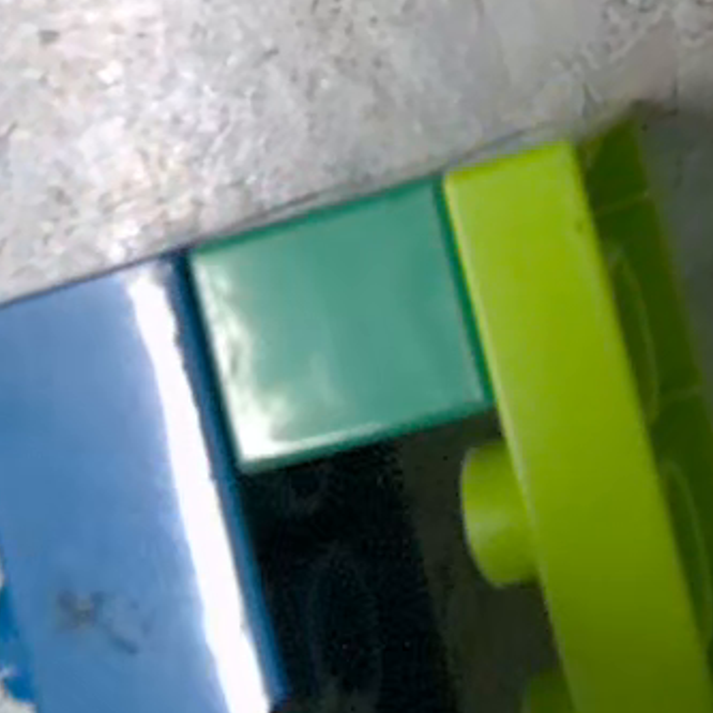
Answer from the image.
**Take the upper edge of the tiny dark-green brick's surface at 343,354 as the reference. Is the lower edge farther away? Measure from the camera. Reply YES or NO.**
YES

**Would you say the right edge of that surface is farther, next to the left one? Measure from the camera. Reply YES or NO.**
NO

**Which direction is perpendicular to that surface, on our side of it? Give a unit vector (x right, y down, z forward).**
x=-0.35, y=0.27, z=-0.90

